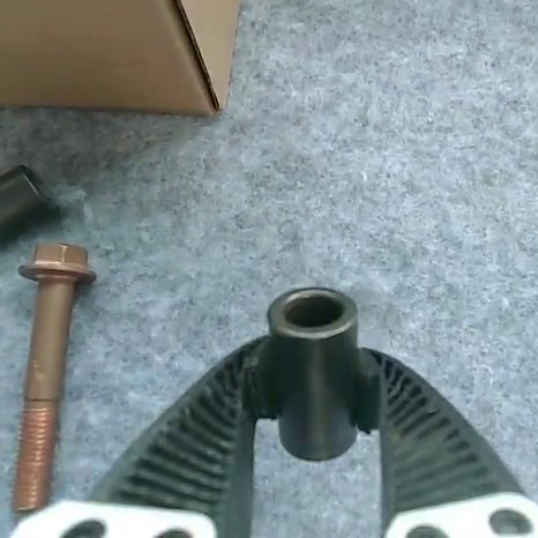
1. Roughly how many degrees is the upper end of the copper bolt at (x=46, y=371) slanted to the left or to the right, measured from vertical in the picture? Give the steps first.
Ends: upper (x=63, y=243); lower (x=29, y=512)
Result: To the right by 7°.
